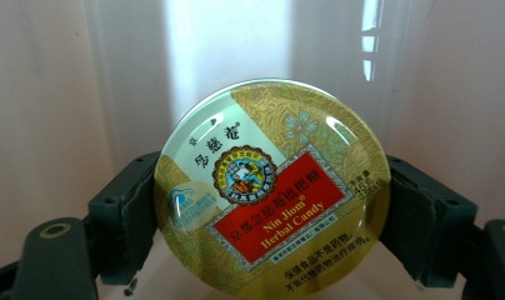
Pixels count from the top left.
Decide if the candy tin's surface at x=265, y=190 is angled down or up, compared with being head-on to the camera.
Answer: Down
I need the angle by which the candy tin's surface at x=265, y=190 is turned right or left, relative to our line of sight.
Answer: Right by 4°
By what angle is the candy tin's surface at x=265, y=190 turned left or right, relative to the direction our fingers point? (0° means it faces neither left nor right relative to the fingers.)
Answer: Left by 1°
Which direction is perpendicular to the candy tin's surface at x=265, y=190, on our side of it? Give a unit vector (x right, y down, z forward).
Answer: (0.03, 0.24, -0.97)
